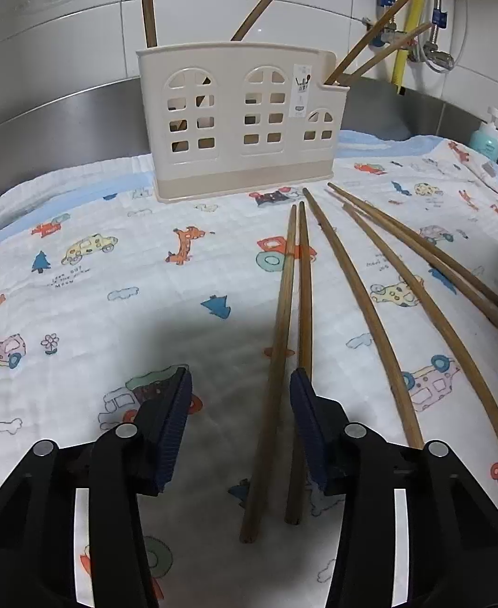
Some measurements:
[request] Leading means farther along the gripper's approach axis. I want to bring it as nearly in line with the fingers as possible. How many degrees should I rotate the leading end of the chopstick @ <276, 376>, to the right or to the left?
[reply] turn it 13° left
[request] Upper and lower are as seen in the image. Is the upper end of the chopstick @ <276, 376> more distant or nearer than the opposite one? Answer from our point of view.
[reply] more distant
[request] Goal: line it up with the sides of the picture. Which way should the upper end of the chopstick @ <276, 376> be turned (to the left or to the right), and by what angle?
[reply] turn it 8° left
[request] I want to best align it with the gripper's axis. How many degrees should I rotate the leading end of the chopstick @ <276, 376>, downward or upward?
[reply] turn it 36° down
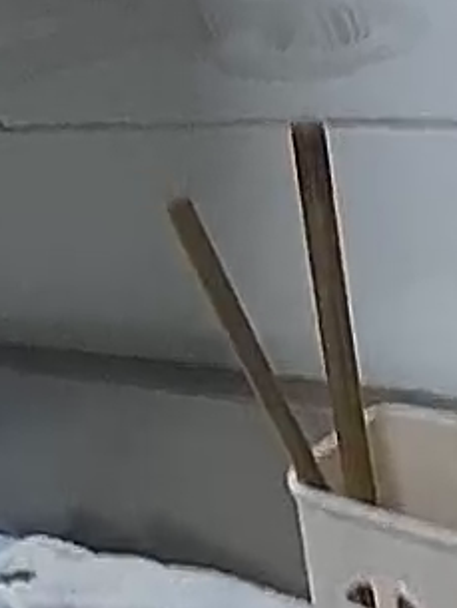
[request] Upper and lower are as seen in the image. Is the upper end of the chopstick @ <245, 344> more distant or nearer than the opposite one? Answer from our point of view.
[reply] nearer
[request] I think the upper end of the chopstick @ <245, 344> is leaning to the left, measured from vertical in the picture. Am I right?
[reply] yes
